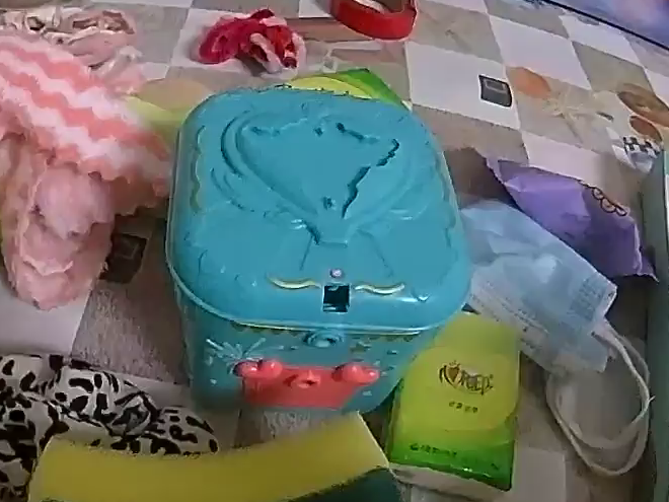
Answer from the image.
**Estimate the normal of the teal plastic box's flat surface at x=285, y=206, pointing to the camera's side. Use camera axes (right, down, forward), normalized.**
x=0.20, y=-0.53, z=-0.82

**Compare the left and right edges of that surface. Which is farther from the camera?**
Right.

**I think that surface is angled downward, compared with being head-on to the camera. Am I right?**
Nope.

